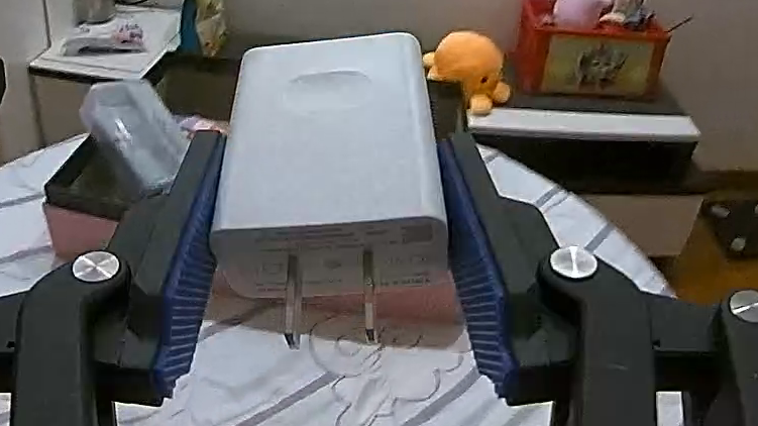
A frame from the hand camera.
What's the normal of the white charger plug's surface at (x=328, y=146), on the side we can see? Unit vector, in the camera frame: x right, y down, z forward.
(-0.07, -0.58, -0.81)

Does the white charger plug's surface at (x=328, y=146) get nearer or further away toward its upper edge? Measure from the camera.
Further away

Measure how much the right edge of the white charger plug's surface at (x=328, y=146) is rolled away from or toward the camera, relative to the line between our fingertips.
Toward by 7°

